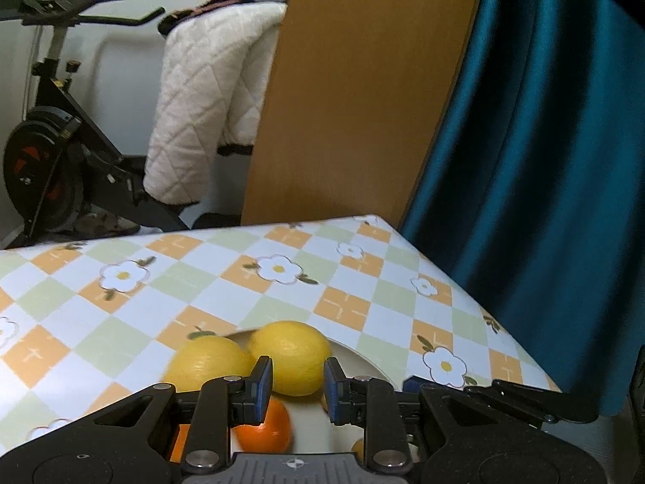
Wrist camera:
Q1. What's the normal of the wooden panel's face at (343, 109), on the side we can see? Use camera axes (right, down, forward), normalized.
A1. (0.02, 0.50, -0.86)

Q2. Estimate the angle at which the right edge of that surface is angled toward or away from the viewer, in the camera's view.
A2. away from the viewer by 5°

